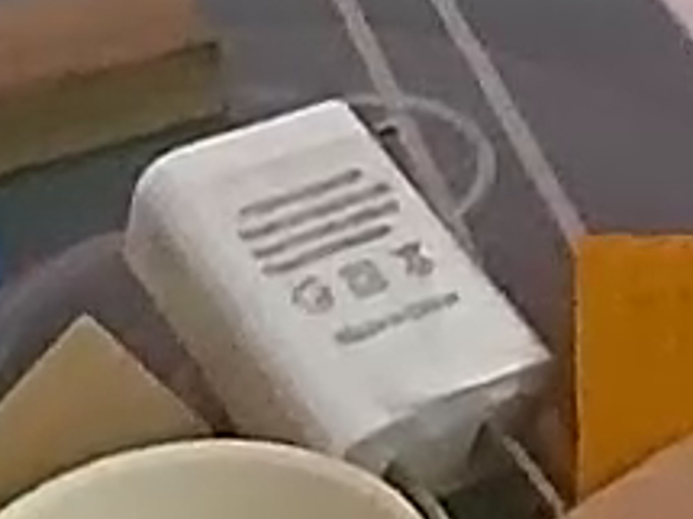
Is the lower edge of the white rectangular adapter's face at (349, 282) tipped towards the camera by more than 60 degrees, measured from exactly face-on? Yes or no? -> no
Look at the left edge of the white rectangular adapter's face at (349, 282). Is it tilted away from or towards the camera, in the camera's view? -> towards
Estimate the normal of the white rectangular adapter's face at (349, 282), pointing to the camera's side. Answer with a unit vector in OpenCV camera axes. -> x=0.19, y=-0.61, z=-0.77
